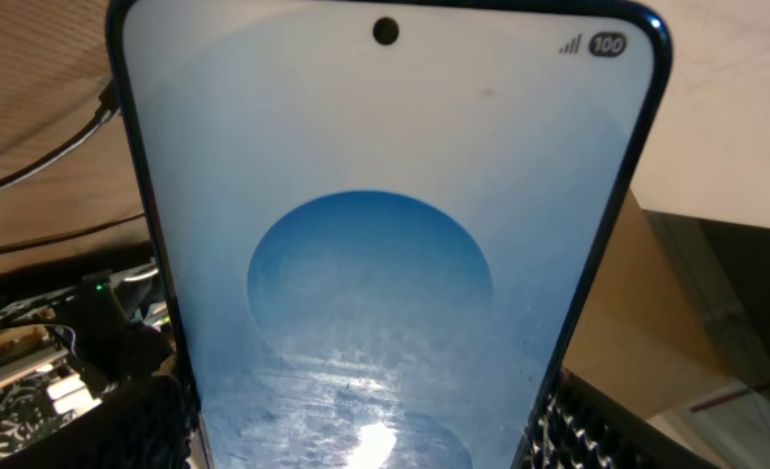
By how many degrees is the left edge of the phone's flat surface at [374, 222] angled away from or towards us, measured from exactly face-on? away by 2 deg
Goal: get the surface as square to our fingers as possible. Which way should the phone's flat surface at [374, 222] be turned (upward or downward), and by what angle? turn it up by 1 deg
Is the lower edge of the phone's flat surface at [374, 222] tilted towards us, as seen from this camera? no
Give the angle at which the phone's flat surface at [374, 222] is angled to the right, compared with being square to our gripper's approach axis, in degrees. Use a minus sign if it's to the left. -3
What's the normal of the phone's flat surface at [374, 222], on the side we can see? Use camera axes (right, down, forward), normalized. (-0.02, 0.45, -0.89)
